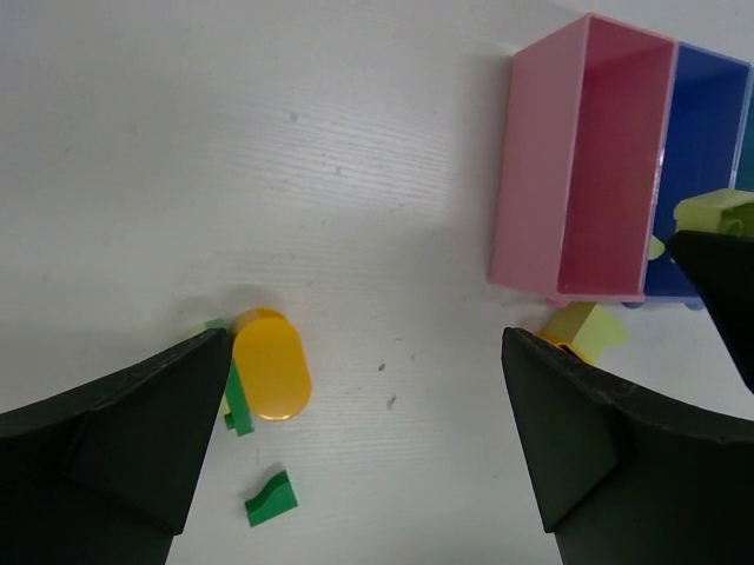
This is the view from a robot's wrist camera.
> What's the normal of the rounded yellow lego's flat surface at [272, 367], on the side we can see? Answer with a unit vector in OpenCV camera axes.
[0.35, 0.13, -0.93]
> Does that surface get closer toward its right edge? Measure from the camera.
No.
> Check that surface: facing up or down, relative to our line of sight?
Down.
